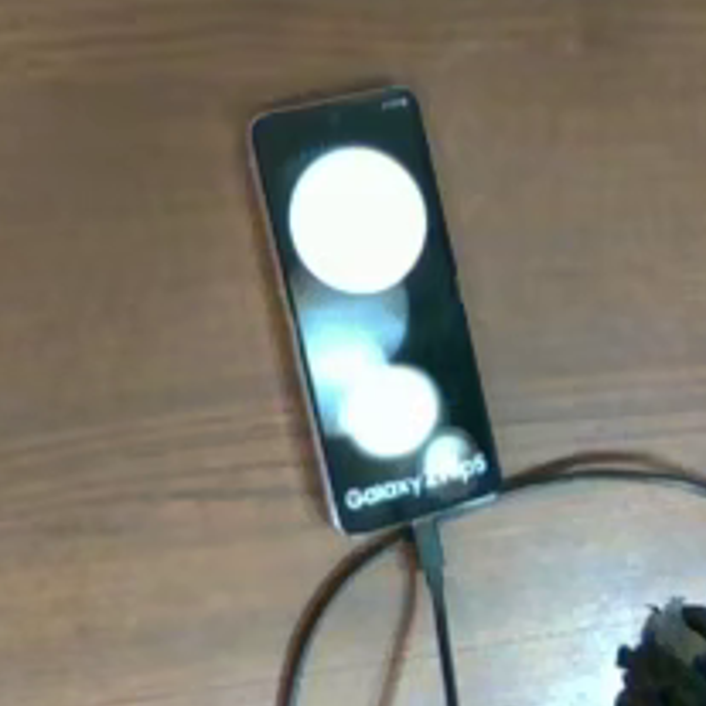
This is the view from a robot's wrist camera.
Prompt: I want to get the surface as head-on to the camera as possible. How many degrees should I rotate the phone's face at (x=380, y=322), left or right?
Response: Turn it left by 24 degrees

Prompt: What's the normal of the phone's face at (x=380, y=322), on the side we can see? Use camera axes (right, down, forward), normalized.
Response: [0.38, 0.03, -0.93]

